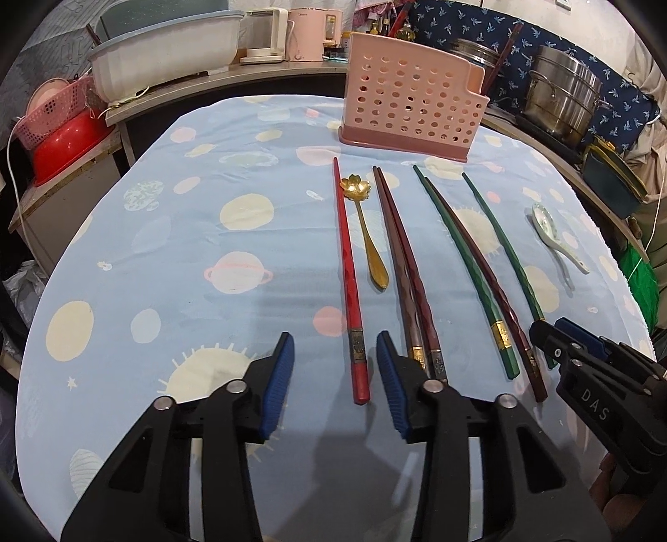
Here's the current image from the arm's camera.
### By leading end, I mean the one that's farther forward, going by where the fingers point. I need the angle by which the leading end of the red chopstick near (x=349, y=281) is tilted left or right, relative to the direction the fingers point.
3° left

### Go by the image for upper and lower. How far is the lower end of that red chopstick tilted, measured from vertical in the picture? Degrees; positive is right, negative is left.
6

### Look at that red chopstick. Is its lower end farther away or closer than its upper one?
Closer

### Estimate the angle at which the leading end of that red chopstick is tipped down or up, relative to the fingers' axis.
35° up

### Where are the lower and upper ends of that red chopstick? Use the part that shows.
(x=362, y=405) and (x=334, y=157)

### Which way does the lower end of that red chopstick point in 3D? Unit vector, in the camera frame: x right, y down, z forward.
x=0.05, y=0.77, z=-0.63

